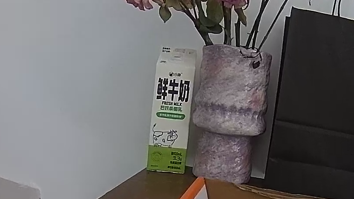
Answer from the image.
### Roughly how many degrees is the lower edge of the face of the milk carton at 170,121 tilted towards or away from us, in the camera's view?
away by 6°

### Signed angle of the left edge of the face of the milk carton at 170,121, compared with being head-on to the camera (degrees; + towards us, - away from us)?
-4

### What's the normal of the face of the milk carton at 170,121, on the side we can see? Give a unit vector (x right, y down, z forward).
(-0.06, 0.04, -1.00)

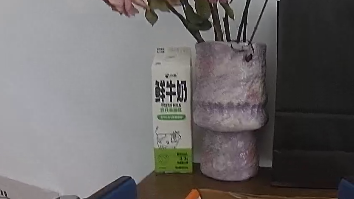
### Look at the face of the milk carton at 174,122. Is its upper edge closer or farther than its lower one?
closer

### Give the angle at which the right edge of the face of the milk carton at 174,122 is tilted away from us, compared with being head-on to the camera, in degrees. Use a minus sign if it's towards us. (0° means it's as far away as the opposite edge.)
-7

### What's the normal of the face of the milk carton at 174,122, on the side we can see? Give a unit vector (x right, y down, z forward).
(-0.11, 0.11, -0.99)

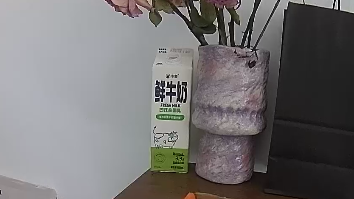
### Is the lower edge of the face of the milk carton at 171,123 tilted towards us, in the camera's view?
no

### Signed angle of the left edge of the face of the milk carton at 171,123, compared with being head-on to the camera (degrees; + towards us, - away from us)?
-7

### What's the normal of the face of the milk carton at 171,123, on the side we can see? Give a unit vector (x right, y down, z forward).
(-0.11, 0.12, -0.99)

